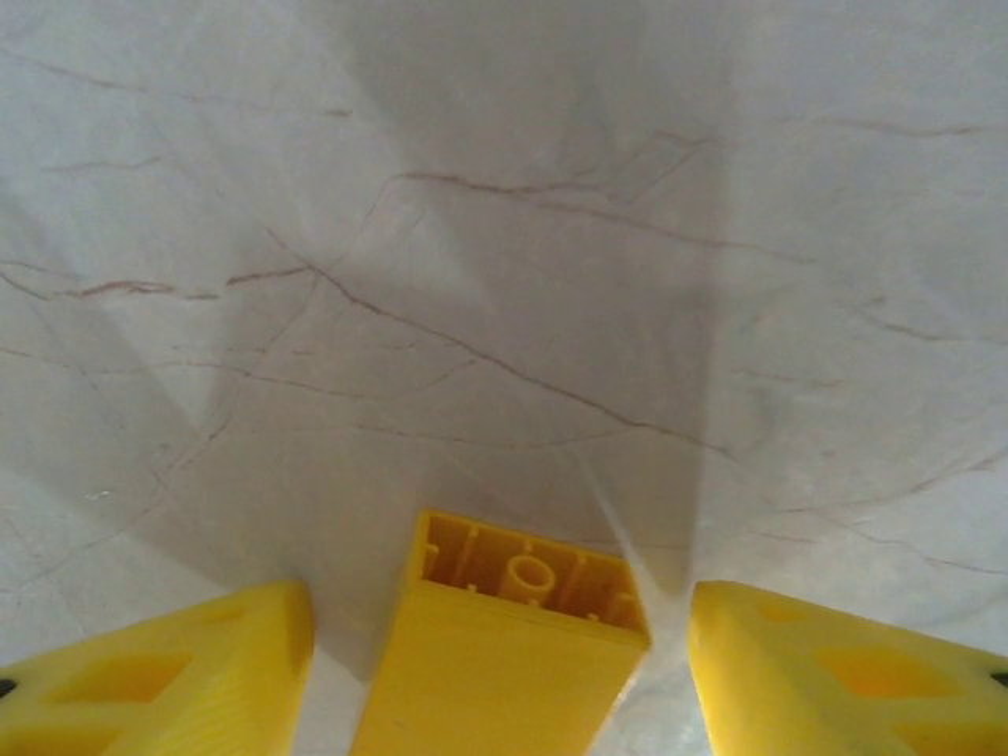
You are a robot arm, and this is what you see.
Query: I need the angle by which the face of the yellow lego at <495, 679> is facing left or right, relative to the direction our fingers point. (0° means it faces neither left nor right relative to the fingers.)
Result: 3 degrees left
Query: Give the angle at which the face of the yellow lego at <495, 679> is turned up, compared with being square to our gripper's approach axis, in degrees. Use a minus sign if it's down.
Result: 0
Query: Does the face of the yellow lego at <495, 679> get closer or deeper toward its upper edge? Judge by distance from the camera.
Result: closer
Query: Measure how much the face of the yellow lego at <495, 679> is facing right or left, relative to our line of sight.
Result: 5 degrees left
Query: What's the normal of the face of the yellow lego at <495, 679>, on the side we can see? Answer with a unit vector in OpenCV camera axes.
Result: x=-0.04, y=0.44, z=-0.90
